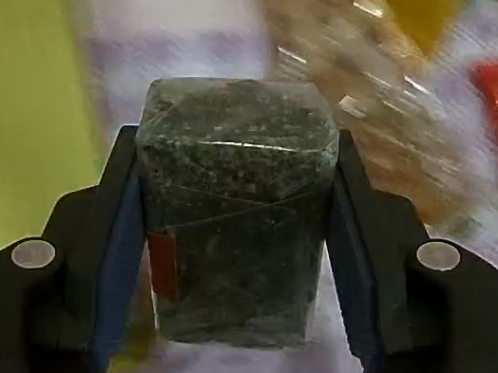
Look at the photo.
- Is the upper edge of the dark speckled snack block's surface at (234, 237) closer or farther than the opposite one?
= Closer
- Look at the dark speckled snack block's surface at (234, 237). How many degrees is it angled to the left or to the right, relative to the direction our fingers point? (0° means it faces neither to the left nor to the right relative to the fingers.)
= Left by 3°
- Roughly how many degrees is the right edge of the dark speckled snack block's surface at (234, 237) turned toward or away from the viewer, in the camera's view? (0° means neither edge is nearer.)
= Toward by 3°
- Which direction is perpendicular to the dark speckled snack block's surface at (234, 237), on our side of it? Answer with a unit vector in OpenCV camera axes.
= (-0.02, 0.54, -0.84)
